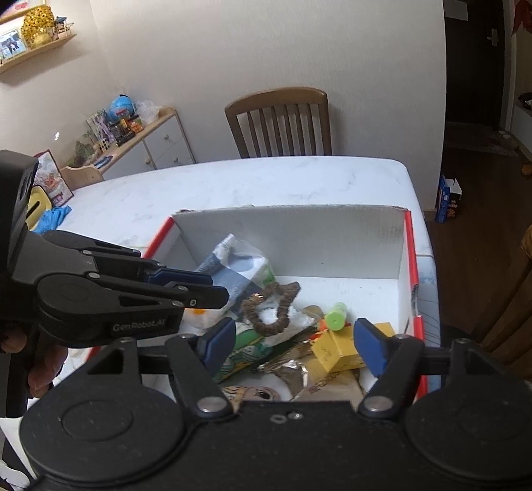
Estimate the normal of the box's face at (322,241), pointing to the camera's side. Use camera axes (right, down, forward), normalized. (-0.27, 0.66, -0.70)
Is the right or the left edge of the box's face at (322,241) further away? the left edge
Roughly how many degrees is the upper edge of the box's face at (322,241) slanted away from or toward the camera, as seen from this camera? toward the camera by 41°
